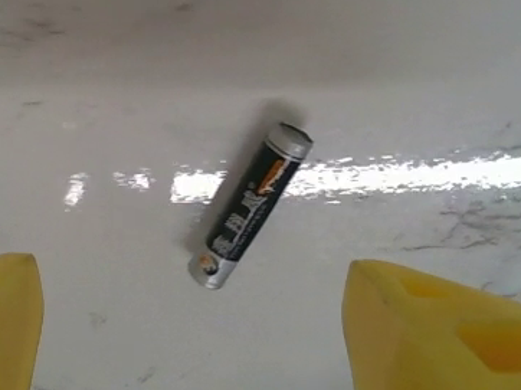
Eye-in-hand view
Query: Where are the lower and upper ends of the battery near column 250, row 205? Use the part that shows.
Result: column 202, row 284 and column 297, row 128
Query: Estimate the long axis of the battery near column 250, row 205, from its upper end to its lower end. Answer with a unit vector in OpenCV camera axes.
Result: x=-0.48, y=0.78, z=0.40
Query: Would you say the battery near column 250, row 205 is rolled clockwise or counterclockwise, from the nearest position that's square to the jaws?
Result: Clockwise.
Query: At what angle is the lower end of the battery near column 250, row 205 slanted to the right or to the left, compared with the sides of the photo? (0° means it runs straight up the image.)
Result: 31° to the left.
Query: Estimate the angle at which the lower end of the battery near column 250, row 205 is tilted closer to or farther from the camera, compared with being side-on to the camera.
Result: 26° farther from the camera.
